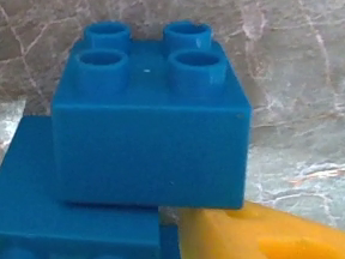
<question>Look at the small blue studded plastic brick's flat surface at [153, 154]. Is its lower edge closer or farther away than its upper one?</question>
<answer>Farther away</answer>
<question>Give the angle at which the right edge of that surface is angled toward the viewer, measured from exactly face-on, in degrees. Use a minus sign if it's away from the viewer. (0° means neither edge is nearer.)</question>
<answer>-3</answer>
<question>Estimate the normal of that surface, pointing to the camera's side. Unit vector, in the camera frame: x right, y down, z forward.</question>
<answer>[0.08, 0.53, -0.85]</answer>
